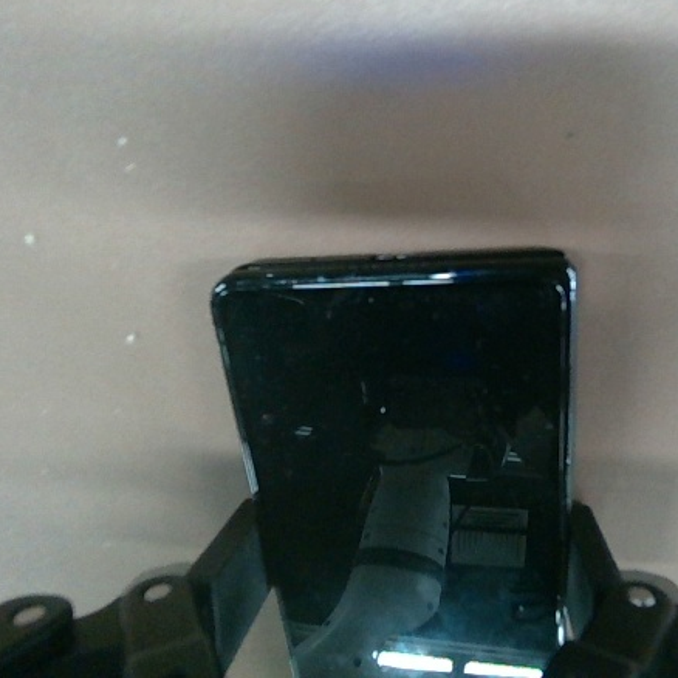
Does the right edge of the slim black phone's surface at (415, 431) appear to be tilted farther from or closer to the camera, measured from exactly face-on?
closer
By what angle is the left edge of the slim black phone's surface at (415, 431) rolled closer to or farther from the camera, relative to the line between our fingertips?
4 deg farther
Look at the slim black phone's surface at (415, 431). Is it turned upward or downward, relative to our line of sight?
down
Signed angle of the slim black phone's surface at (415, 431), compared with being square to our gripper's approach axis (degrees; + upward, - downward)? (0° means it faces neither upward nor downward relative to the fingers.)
-13
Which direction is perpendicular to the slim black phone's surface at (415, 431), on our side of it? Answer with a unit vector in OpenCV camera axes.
[-0.25, 0.37, -0.89]
